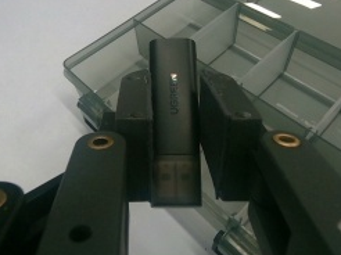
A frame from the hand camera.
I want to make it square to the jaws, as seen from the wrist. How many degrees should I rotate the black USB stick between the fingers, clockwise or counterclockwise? turn it 2° clockwise
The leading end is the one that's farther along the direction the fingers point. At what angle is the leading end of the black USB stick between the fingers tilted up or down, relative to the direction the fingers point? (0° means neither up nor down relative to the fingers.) 50° up
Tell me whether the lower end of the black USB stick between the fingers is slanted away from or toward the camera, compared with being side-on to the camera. toward the camera
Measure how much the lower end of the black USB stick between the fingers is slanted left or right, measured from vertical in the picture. 3° right
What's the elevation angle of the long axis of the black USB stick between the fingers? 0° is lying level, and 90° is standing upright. 15°
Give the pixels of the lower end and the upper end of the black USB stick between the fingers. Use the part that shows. <180, 205> and <171, 40>
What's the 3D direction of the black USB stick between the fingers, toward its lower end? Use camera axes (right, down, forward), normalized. (0.04, 0.95, -0.30)
